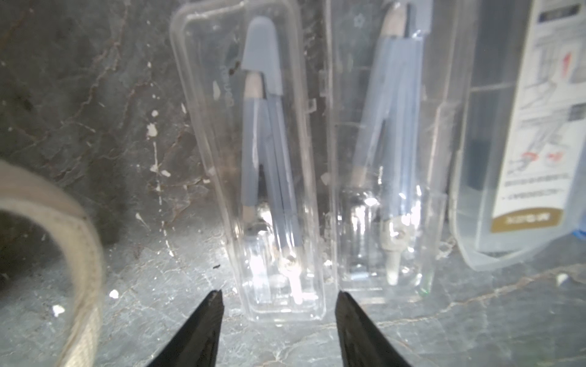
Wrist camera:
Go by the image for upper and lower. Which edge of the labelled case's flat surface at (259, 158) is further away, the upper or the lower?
lower

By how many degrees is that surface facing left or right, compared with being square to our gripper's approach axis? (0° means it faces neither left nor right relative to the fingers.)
4 degrees left

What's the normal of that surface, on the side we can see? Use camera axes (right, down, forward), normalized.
x=-0.03, y=0.36, z=-0.93

